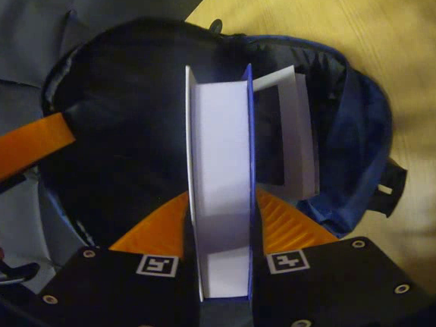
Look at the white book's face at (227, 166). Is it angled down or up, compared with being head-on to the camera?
down

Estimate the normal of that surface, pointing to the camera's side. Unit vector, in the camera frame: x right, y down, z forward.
[-0.02, 0.14, -0.99]

